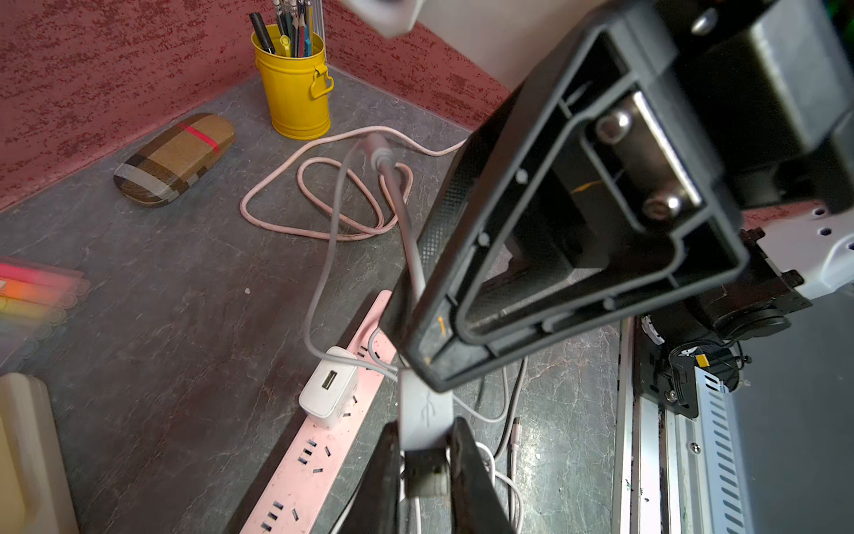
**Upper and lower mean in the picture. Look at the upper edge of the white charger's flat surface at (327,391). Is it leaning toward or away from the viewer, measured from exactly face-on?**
Away from the viewer.

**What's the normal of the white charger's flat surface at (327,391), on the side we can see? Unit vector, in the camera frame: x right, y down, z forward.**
x=0.18, y=-0.56, z=-0.81

